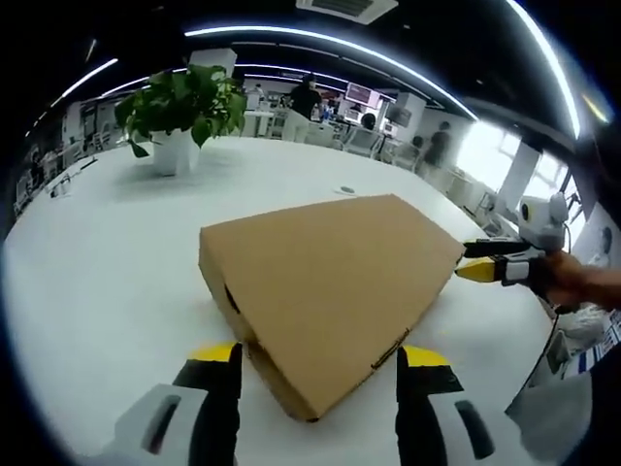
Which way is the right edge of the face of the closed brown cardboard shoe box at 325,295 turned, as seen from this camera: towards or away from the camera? Away from the camera.
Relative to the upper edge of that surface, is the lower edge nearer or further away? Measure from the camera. Nearer.
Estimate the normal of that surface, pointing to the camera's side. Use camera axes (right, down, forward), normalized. x=0.20, y=-0.80, z=-0.57
